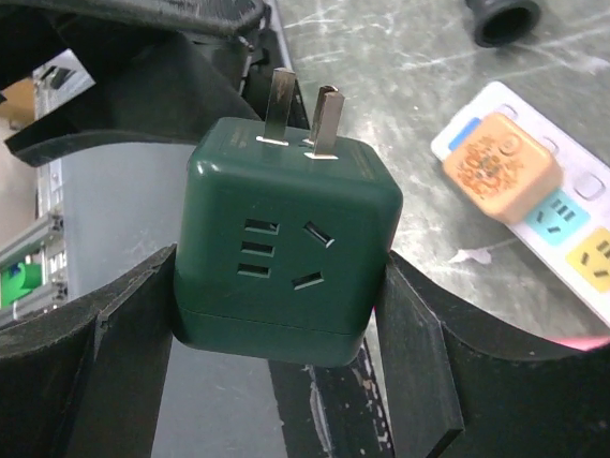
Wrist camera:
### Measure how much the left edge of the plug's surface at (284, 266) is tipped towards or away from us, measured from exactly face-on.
0 deg

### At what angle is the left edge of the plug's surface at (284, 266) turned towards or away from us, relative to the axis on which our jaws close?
towards by 2 deg

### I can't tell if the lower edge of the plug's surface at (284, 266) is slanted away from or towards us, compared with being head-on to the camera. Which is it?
away

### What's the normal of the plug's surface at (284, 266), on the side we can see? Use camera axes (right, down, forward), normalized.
x=0.03, y=0.45, z=-0.89

